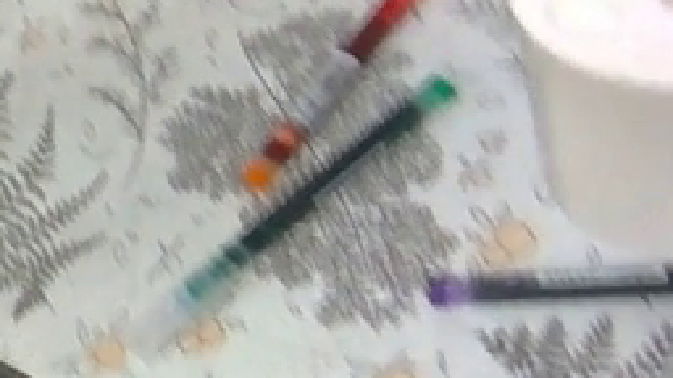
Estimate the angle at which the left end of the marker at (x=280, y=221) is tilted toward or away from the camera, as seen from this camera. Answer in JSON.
{"direction": "toward", "degrees": 6}
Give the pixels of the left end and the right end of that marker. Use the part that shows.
(x=132, y=348) and (x=445, y=78)
